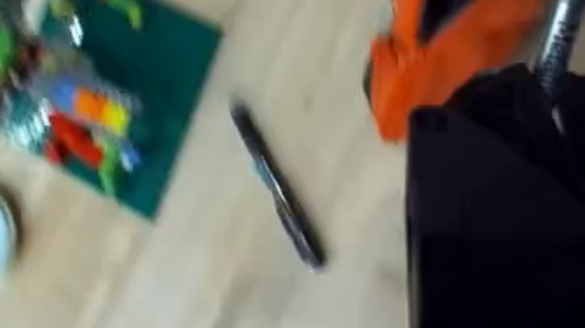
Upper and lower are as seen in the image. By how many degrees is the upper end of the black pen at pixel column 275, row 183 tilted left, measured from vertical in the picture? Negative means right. 27
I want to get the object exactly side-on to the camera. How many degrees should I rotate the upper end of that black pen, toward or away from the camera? turn it toward the camera by 2 degrees
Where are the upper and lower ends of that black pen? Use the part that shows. column 232, row 100 and column 319, row 269
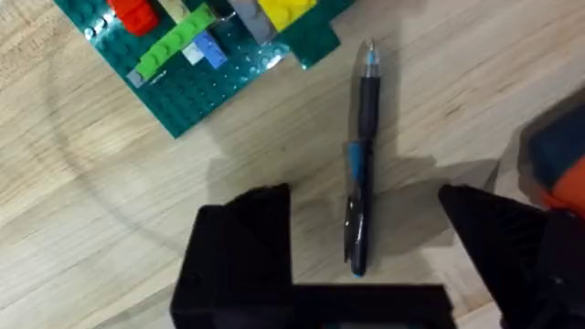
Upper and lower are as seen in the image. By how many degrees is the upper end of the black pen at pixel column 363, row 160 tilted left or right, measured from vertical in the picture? right by 5 degrees
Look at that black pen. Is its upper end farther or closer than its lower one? closer
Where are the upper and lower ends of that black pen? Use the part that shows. column 373, row 41 and column 353, row 275
